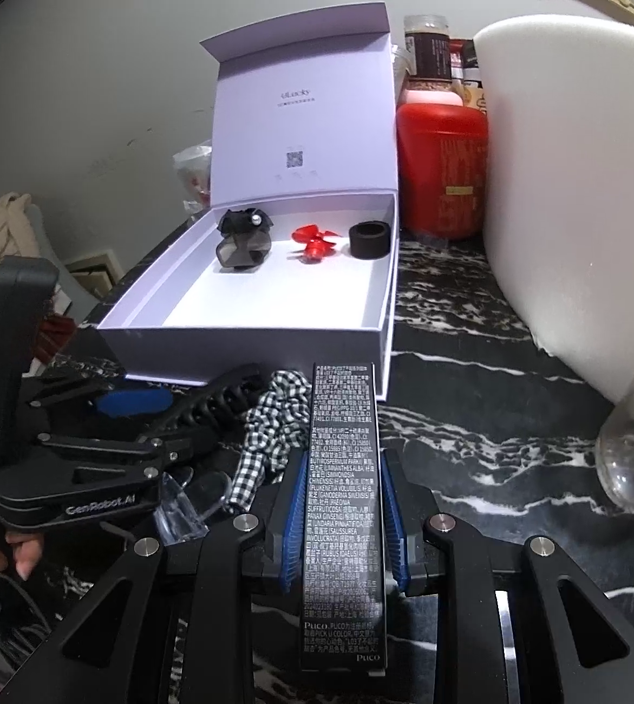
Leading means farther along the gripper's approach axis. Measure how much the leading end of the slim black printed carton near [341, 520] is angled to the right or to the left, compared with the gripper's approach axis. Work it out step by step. Ends: upper [344, 364]; lower [339, 672]
Axis, lower to upper (right, down, forward): x=0.07, y=-0.73, z=0.67
Fingers: x=0.08, y=-0.20, z=0.98
Result: To the right by 1 degree.
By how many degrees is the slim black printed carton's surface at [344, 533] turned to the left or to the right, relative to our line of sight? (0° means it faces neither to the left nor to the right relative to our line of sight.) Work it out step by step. Normal (right, down, forward): x=-0.06, y=-0.68, z=-0.73
Result: 0 degrees.
